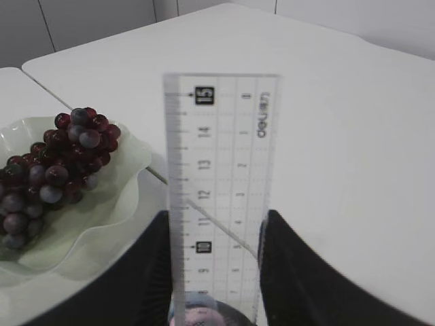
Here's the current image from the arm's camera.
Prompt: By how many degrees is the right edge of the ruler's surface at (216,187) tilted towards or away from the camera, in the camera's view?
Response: 4 degrees away from the camera

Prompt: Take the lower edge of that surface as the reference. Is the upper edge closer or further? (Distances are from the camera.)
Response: closer

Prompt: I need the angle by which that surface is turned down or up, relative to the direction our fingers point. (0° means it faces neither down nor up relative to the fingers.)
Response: 0 degrees

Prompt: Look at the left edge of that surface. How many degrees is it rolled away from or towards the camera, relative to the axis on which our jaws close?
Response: 2 degrees towards the camera

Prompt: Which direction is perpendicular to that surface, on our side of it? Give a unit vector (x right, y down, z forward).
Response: [0.06, 0.45, -0.89]

